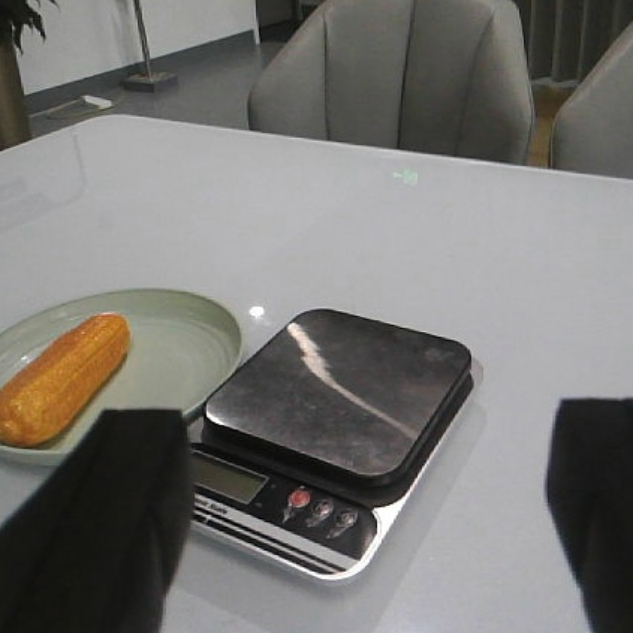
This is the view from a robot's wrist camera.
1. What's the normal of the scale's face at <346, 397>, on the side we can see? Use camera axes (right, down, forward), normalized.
(-0.08, -0.85, -0.53)
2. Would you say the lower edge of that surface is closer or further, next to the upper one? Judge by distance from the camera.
Closer
